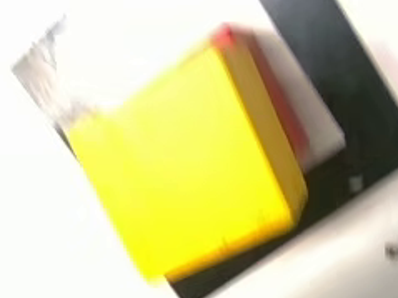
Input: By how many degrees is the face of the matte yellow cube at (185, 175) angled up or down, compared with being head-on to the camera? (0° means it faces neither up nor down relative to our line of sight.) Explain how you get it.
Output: Normal (right, down, forward): x=-0.24, y=0.13, z=-0.96
Result: 10° down
